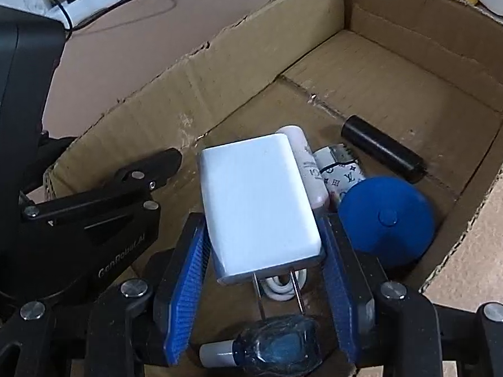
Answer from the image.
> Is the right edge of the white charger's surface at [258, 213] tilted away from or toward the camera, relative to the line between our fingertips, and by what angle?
toward the camera by 3 deg
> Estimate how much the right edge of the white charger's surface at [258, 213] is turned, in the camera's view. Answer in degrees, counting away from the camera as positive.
-4
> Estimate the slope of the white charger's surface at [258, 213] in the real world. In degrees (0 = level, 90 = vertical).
12 deg
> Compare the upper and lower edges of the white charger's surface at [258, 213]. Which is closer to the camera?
the lower edge
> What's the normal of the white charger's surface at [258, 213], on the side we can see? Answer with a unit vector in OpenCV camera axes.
x=-0.08, y=-0.30, z=-0.95
